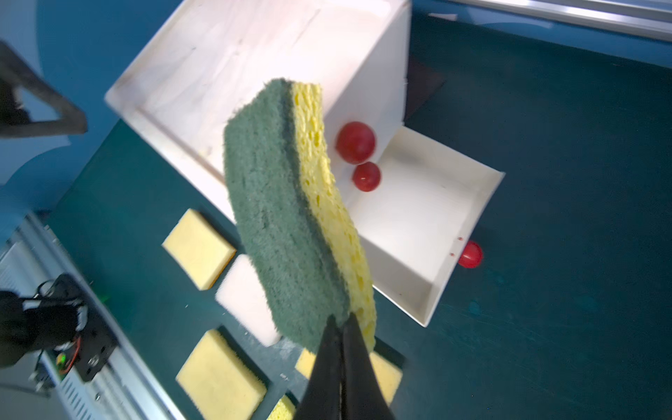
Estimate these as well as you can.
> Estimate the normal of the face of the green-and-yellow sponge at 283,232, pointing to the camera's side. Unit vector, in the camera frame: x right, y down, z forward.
[-0.55, 0.13, -0.82]
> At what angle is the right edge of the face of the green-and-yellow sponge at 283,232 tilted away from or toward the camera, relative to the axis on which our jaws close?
33 deg toward
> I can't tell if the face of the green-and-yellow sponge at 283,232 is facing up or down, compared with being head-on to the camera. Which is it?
down
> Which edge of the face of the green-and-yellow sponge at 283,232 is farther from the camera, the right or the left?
left
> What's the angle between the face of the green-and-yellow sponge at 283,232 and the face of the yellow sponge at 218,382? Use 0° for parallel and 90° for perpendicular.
29 deg
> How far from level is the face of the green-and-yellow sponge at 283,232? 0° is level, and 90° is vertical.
30 deg
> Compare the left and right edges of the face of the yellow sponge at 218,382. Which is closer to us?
right
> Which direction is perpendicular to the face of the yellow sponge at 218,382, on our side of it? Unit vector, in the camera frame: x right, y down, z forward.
[-0.25, -0.26, -0.93]
